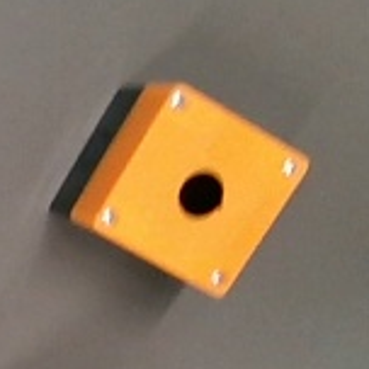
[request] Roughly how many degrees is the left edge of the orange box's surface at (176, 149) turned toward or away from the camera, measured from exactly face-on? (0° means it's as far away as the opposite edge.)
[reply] 26 degrees toward the camera
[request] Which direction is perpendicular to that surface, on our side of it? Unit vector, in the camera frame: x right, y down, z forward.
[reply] (0.44, 0.11, -0.89)
